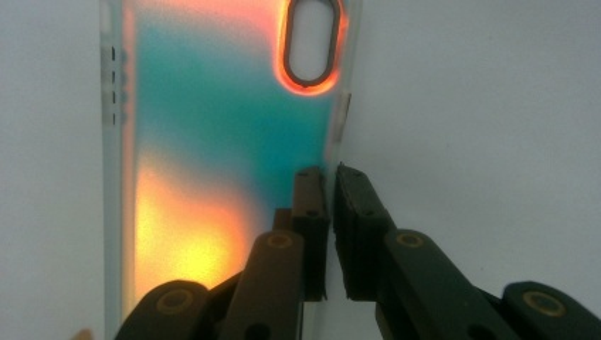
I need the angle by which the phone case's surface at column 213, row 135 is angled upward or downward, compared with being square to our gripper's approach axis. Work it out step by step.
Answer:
Normal (right, down, forward): [0.05, 0.25, -0.97]
Fingers: [-0.01, -0.31, 0.95]
Result: upward by 3 degrees
